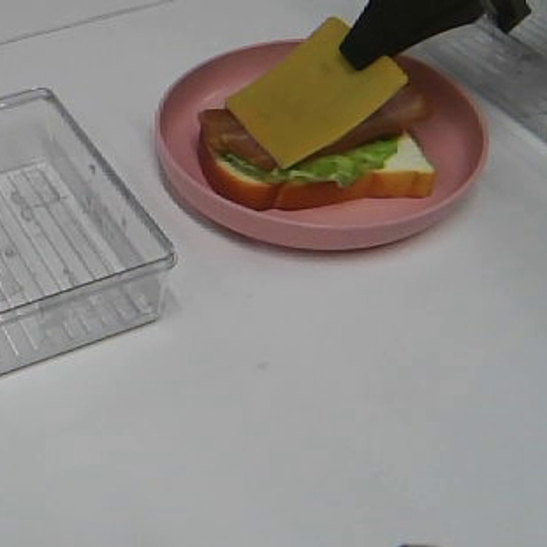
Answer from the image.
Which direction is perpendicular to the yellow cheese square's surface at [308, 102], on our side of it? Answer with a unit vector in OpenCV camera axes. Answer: [-0.35, -0.31, -0.88]
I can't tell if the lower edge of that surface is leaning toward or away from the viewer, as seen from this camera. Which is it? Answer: toward
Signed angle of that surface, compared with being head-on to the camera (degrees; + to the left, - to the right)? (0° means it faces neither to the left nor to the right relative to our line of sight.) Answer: 22
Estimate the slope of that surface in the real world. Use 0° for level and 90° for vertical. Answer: 39 deg
